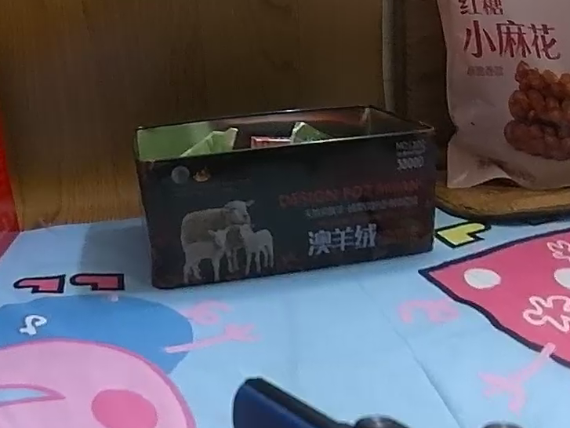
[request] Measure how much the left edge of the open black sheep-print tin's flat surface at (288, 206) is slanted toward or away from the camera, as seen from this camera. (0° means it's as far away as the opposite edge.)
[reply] Toward the camera by 17°
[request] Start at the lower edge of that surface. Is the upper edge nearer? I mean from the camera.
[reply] Yep
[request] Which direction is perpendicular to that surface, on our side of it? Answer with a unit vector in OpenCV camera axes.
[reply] (0.28, 0.31, -0.91)
